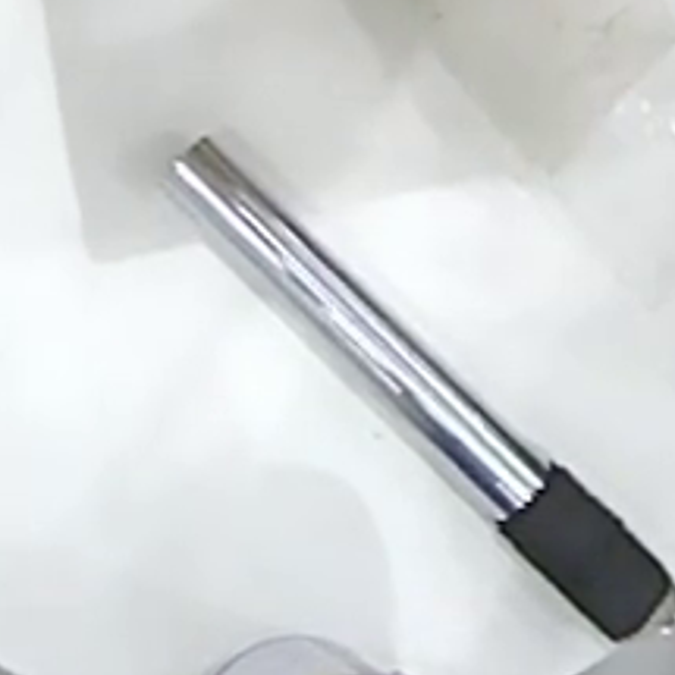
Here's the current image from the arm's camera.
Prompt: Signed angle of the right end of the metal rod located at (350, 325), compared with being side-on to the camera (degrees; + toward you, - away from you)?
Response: -3

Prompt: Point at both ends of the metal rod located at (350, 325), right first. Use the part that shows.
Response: (533, 502) and (177, 158)

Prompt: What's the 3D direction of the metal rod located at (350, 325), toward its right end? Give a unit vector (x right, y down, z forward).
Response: (0.74, 0.67, 0.06)

